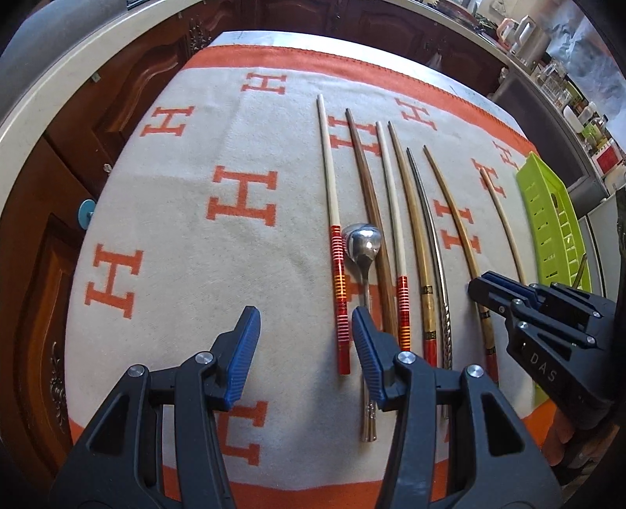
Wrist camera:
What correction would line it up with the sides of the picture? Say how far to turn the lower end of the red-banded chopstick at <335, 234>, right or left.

turn it 5° left

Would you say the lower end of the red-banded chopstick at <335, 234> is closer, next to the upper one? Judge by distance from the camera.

yes

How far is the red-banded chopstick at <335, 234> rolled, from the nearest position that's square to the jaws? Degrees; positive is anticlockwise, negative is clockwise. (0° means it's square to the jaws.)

2

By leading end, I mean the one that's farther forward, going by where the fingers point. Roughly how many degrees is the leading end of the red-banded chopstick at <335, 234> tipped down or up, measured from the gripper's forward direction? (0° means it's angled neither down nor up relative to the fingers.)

53° up

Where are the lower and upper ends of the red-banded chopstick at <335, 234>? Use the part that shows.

<344, 374> and <319, 94>

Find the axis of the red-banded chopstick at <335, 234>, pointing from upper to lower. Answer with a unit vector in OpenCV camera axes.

(0.04, 0.94, -0.34)

